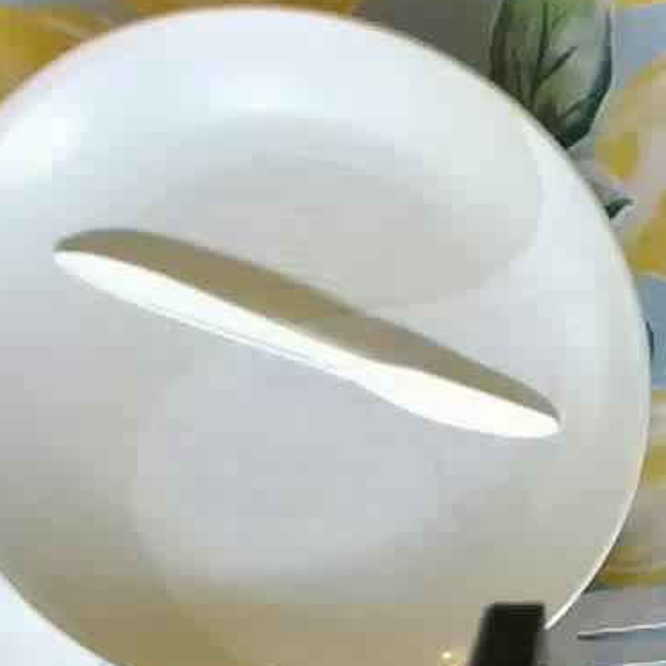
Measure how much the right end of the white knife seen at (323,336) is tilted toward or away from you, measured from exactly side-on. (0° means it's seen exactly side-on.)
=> 0 deg
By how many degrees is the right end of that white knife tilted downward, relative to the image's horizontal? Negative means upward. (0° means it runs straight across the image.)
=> 22
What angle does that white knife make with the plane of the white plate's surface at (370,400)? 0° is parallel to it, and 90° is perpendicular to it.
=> 8 deg
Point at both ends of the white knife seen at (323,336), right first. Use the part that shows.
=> (557,429) and (62,232)
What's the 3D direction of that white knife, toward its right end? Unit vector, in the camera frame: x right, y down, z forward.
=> [0.93, 0.37, 0.00]
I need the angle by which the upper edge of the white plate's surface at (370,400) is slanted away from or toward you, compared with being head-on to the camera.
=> toward me by 16 deg
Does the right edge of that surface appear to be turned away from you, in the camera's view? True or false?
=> false
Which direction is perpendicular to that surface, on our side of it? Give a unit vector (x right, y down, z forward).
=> [-0.23, 0.22, -0.95]
